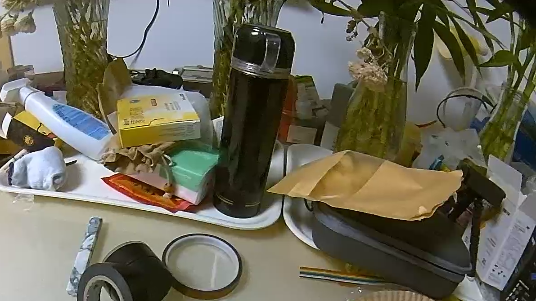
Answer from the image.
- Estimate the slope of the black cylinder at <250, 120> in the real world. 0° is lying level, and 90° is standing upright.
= 89°
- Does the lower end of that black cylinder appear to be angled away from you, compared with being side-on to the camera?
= yes
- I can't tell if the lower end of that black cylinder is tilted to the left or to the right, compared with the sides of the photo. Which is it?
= to the left
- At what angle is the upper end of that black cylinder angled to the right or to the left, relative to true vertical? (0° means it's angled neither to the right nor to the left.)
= 1° to the left
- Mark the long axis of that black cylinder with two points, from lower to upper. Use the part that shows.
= <235, 217> and <263, 25>
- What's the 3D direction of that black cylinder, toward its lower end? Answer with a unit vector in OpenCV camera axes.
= [-0.19, 0.87, 0.45]
